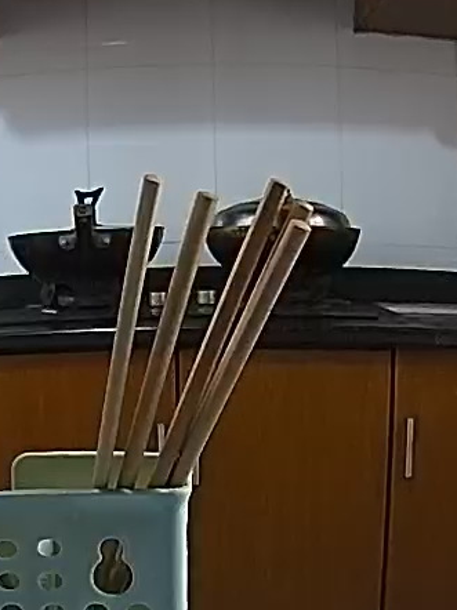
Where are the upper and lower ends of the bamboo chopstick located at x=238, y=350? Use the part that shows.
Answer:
x=304, y=214 and x=173, y=489
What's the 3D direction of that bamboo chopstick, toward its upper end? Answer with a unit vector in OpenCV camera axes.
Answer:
[0.39, -0.86, -0.34]
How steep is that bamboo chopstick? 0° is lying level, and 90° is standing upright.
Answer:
60 deg
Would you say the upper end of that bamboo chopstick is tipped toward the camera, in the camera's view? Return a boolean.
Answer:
true
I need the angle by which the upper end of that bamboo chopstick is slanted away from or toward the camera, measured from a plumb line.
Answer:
toward by 20 deg
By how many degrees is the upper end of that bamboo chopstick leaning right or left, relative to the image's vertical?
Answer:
right by 26 deg
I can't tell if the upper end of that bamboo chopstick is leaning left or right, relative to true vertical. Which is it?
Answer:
right
